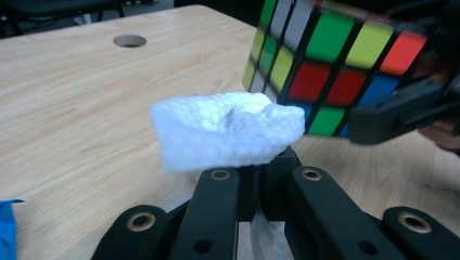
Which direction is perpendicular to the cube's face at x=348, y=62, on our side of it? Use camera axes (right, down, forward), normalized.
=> x=0.09, y=0.61, z=-0.79
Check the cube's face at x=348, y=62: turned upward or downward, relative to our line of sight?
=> down
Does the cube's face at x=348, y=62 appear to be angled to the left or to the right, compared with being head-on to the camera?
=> right
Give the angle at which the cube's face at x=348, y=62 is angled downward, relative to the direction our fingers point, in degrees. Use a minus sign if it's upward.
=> 20
